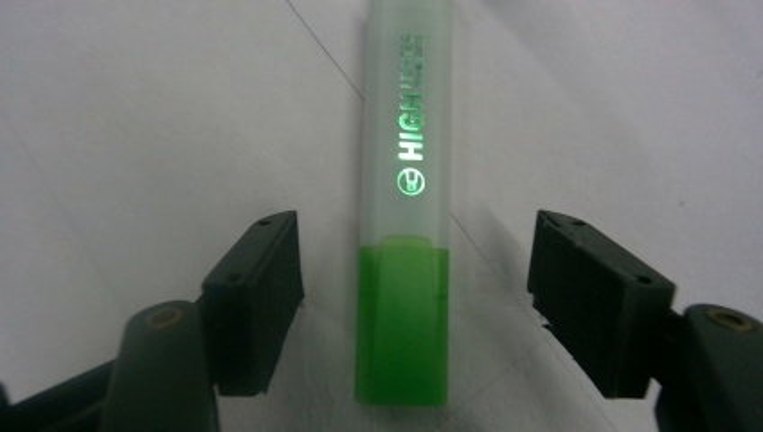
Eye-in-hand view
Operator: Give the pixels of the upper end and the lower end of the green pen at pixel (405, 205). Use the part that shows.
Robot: (407, 0) and (402, 405)
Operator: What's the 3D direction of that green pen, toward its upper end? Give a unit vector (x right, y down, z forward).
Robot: (0.02, -0.99, 0.16)
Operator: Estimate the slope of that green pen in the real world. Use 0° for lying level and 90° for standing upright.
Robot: 1°.
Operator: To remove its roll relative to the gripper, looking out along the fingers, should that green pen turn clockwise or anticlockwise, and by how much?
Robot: Turn it anticlockwise by 1°.
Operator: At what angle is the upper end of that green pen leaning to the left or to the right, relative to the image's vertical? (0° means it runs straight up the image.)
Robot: Right by 1°.
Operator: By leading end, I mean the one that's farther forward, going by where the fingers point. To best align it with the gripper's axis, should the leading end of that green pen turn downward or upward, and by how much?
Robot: Turn it down by 63°.
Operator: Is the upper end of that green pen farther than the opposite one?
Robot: Yep.
